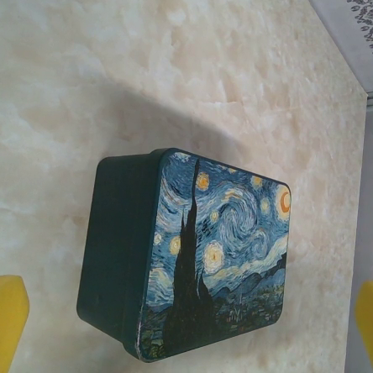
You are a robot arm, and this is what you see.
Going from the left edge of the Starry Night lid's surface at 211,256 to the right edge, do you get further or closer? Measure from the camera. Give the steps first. Normal (right, down, forward): [0.72, 0.02, -0.69]
Result: further
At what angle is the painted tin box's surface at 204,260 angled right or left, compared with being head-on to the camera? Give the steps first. Normal (right, down, forward): [0.72, 0.02, -0.70]
Result: right by 50°
